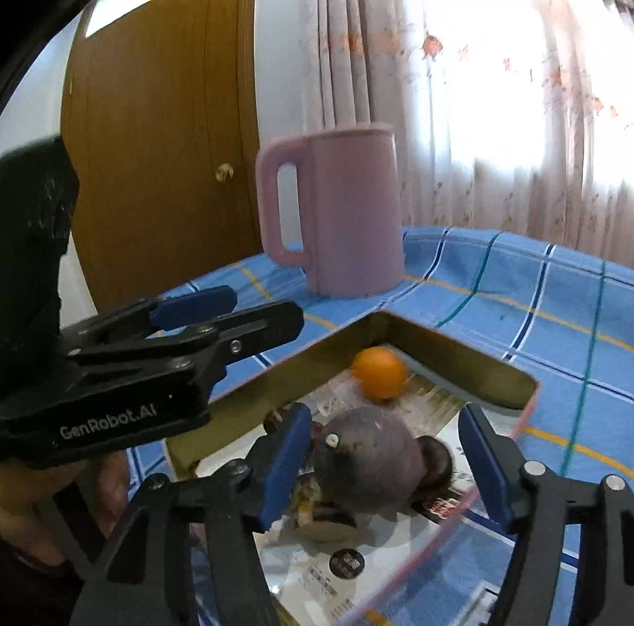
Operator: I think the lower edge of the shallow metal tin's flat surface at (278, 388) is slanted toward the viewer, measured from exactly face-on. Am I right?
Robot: No
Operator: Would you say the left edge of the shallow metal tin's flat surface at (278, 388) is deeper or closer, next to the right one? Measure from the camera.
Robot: Closer
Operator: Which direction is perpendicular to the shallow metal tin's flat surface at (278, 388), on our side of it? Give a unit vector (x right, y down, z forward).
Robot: (0.57, 0.39, -0.72)
